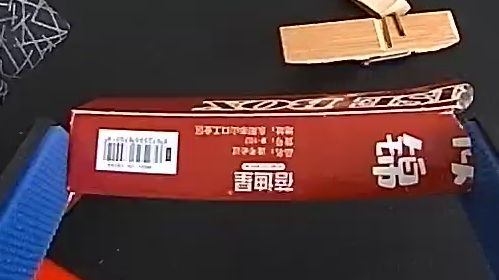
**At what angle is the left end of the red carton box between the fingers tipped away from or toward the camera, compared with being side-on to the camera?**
Away by 7 degrees

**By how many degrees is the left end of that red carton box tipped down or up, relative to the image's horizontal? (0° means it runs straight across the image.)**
0 degrees

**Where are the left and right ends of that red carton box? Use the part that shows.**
(65, 147) and (473, 143)

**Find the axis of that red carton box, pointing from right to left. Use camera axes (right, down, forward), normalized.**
x=-0.99, y=0.01, z=0.13

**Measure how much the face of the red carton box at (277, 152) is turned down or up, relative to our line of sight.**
Up by 7 degrees

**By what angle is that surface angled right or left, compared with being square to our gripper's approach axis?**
Left by 9 degrees

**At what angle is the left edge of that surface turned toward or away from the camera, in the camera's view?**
Away by 6 degrees

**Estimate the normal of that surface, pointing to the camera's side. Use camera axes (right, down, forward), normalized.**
x=-0.14, y=-0.15, z=-0.98

